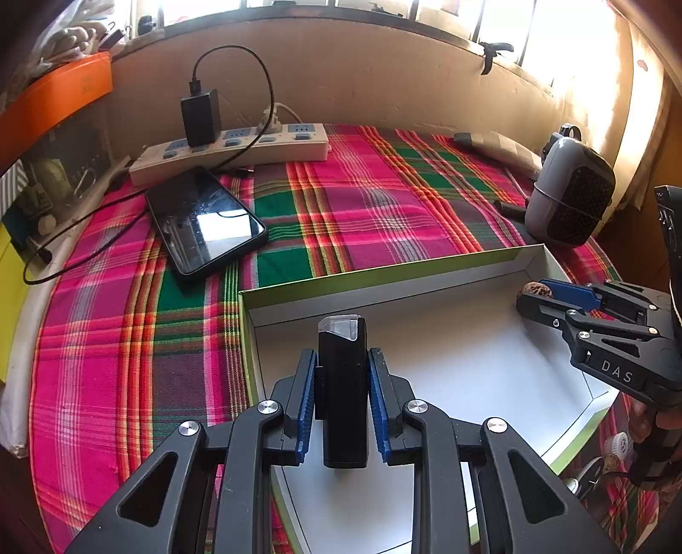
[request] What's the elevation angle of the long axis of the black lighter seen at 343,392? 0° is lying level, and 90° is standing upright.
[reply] 14 degrees.
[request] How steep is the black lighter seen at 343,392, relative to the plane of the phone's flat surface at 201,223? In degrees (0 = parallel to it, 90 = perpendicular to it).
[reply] 13 degrees.
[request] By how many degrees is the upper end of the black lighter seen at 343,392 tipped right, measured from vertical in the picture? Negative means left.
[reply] -2
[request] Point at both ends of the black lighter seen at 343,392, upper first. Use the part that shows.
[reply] 340,315 and 346,468
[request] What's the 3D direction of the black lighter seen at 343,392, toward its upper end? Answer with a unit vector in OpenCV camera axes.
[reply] [-0.03, -0.90, 0.43]
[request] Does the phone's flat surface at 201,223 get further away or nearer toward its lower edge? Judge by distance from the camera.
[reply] Nearer.
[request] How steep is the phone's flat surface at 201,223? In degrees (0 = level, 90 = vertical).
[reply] 1 degree.
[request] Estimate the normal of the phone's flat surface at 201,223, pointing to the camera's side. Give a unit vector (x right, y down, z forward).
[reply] [0.11, -0.62, -0.78]
